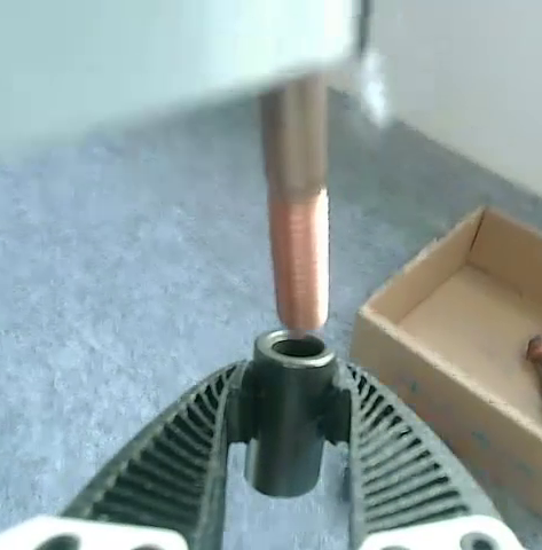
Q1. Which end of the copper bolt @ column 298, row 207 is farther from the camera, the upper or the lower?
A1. lower

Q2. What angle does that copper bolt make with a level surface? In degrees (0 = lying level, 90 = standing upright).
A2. 83 deg

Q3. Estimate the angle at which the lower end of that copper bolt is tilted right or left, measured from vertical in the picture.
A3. right by 1 deg

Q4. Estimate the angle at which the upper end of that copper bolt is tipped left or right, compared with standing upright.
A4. left by 3 deg

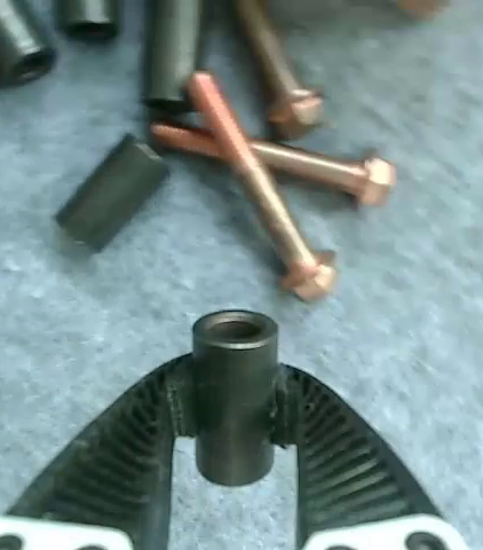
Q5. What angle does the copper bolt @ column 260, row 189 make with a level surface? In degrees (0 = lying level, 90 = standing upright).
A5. 7 deg

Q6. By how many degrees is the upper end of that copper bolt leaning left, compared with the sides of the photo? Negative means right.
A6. 30

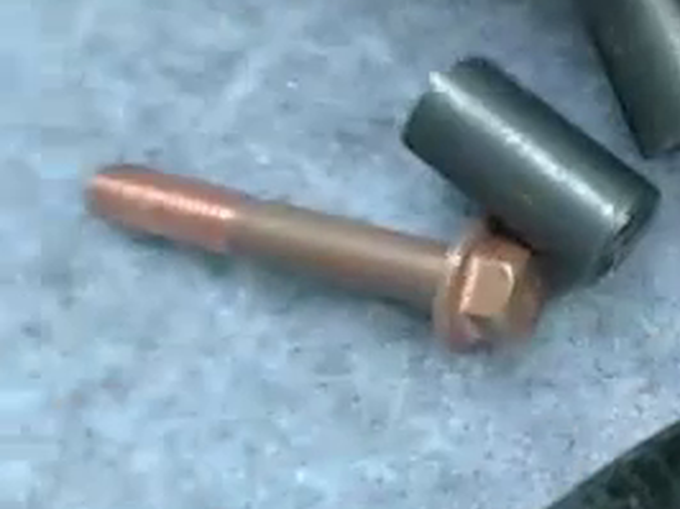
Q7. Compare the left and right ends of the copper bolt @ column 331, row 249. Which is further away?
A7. left

